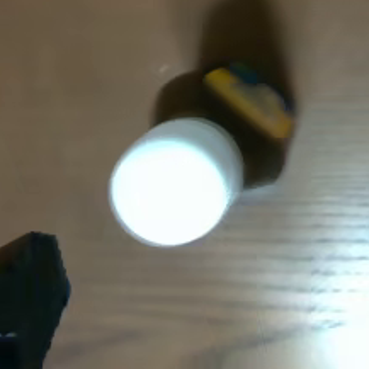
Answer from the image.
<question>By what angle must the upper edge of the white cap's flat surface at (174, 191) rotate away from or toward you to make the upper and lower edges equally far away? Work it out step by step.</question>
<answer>Normal (right, down, forward): (-0.23, 0.38, -0.90)
Result: turn it 24° away from me</answer>
